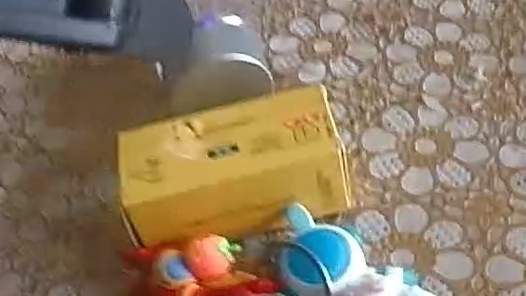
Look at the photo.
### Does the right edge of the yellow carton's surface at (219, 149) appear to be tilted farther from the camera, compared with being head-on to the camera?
No.

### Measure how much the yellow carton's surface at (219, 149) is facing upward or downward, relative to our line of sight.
Up by 40 deg.

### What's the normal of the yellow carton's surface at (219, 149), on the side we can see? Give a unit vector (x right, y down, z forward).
(-0.18, -0.63, -0.76)

